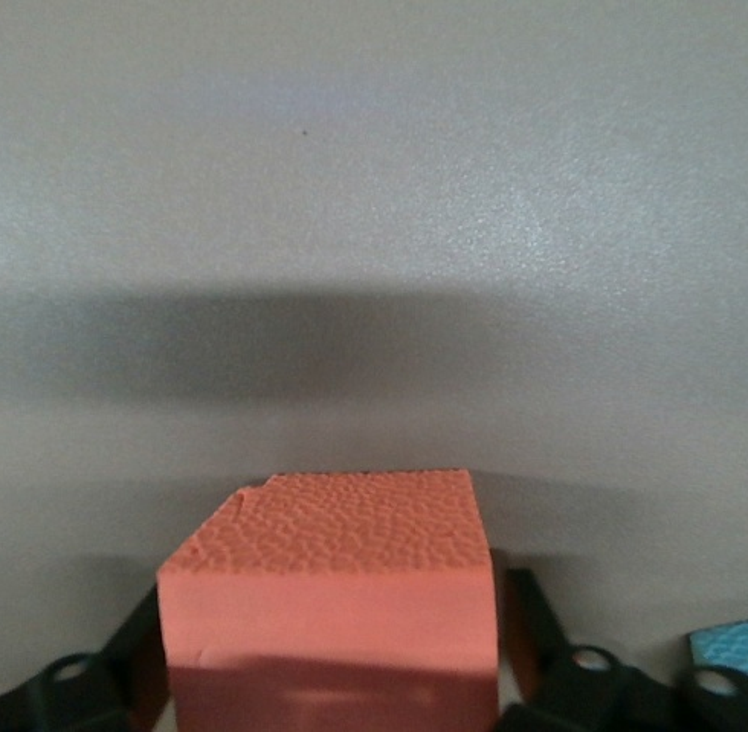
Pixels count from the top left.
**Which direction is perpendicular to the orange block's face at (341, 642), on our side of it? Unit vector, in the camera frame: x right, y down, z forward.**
(-0.08, 0.13, -0.99)

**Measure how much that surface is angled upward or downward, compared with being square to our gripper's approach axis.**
1° down

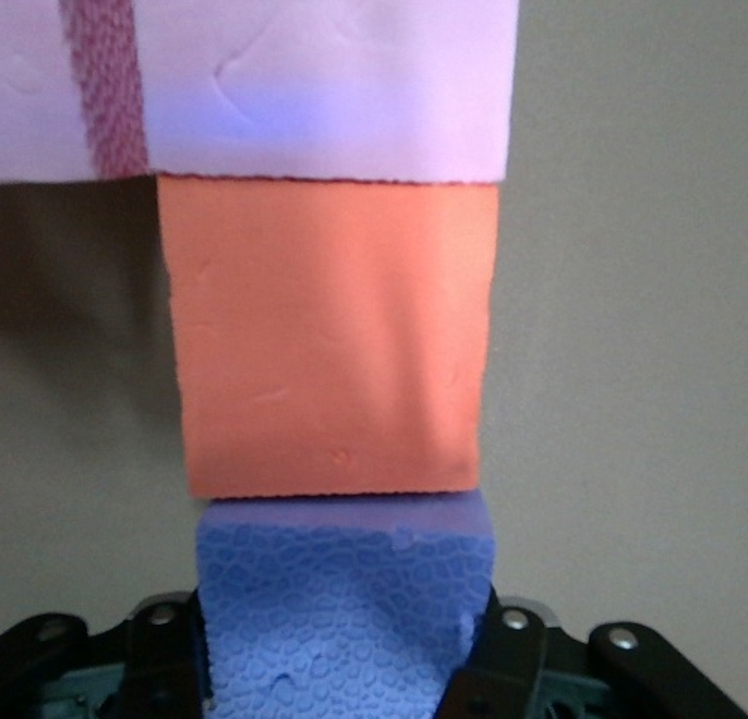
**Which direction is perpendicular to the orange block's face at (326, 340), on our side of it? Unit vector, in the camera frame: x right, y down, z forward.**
(0.04, 0.27, -0.96)

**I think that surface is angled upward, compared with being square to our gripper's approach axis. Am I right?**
No

